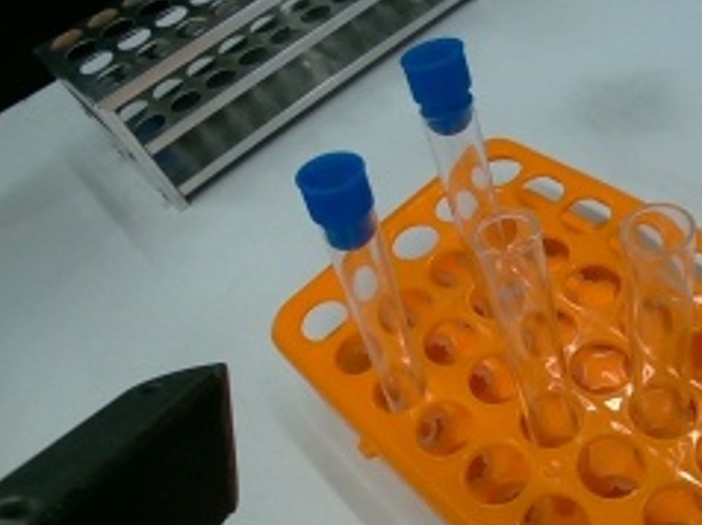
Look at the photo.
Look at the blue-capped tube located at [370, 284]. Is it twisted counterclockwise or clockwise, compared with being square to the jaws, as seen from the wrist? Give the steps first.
Ends: lower [411, 408]; upper [326, 153]
Axis, upper to lower (right, down, forward): [0.25, 0.74, 0.63]
Fingers: [0.18, -0.19, 0.97]
Result: counterclockwise

